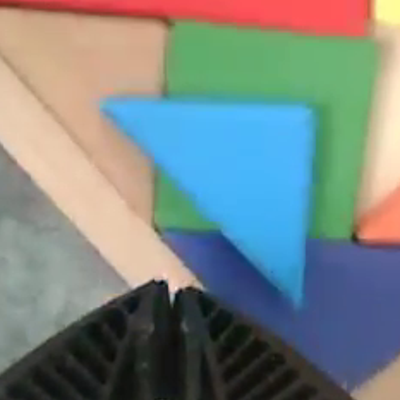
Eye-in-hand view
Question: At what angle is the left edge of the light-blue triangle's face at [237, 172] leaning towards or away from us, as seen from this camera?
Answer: 3° towards us

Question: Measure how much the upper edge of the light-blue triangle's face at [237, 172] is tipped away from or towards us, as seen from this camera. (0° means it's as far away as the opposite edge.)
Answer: 14° towards us

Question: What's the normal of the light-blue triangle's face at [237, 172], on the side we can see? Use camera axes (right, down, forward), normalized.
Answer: (0.01, 0.27, -0.96)

